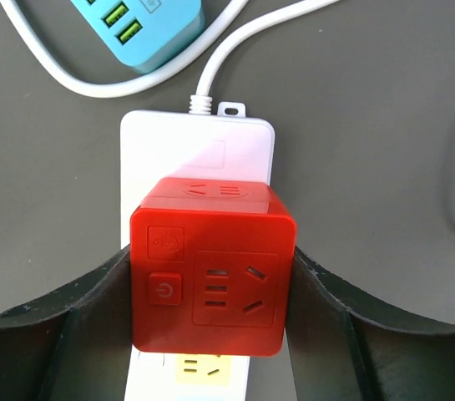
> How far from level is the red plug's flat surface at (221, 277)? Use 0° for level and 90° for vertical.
1°.
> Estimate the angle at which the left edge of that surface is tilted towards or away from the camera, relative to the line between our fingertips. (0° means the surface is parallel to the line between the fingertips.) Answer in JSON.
{"direction": "towards", "degrees": 1}
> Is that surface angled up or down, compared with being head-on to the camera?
Down.
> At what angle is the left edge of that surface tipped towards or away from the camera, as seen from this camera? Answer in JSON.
{"direction": "towards", "degrees": 2}
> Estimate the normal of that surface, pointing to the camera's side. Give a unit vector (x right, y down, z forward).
x=0.04, y=0.24, z=-0.97
